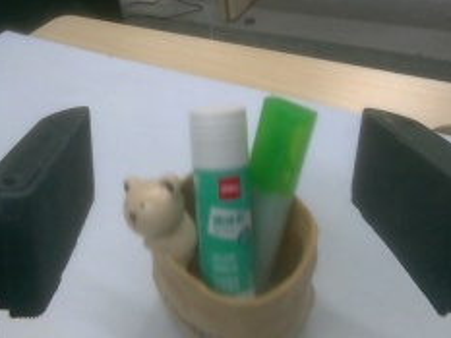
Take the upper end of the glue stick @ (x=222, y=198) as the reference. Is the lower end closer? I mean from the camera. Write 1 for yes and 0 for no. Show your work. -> Ends: lower (x=227, y=295); upper (x=218, y=108)
Axis, upper to lower (right, down, forward): (0.04, 0.97, 0.23)
Result: 0
